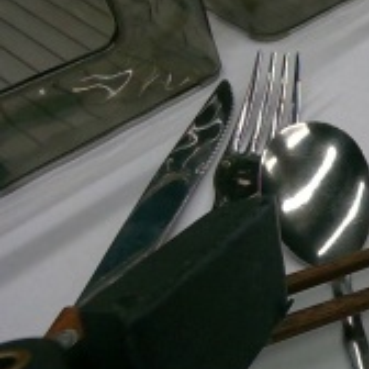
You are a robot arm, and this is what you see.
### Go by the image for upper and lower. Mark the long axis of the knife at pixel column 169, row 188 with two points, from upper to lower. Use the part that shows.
column 236, row 87 and column 92, row 304

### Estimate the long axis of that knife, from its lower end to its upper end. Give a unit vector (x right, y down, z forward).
(0.40, -0.73, 0.56)

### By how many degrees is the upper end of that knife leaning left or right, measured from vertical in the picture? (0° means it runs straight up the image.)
Right by 34°.

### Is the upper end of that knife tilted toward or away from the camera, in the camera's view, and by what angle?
Away by 35°.

